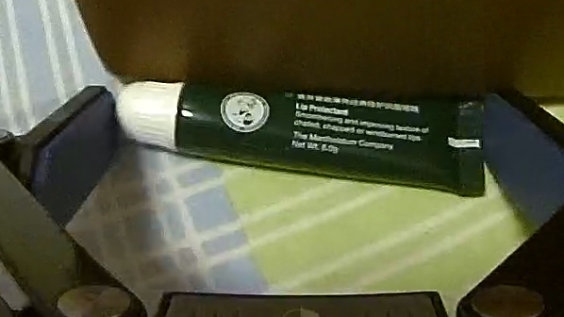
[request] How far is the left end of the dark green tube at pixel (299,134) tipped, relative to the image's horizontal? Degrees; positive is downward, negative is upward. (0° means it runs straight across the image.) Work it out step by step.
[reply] Ends: left (110,108); right (489,149)
Result: -6
